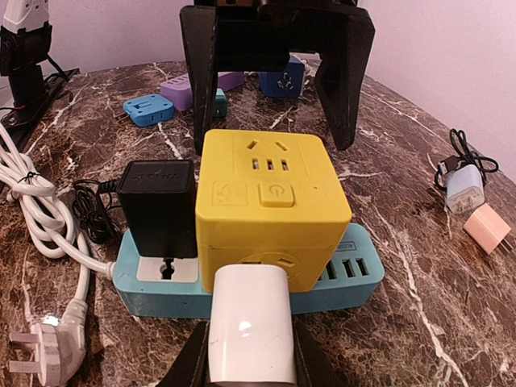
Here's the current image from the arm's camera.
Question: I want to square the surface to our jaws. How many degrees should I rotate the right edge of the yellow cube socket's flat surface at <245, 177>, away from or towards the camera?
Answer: Turn it towards the camera by 5 degrees

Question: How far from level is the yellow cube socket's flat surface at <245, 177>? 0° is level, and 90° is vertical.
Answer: 3 degrees

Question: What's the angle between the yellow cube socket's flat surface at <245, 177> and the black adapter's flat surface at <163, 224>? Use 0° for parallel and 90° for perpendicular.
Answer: 84 degrees

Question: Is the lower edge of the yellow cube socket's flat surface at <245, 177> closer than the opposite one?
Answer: Yep

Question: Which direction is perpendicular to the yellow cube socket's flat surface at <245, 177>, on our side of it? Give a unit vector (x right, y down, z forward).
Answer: [0.10, -0.71, -0.69]

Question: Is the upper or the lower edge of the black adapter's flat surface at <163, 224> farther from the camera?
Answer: The lower edge

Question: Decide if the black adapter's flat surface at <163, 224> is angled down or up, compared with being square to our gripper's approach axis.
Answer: Down

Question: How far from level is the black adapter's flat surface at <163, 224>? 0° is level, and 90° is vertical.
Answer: 88 degrees

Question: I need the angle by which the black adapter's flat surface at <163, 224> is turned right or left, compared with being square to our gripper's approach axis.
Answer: Right by 5 degrees

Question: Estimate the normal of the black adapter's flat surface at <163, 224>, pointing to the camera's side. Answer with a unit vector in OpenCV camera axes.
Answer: [0.11, 0.63, -0.77]

